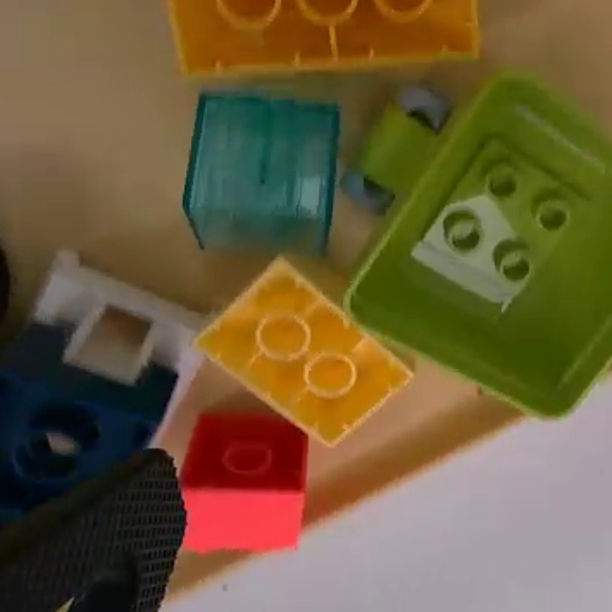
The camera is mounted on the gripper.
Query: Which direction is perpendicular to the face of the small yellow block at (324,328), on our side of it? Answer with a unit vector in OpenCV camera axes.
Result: x=-0.03, y=0.35, z=-0.94
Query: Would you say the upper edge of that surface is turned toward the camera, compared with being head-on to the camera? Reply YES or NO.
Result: YES
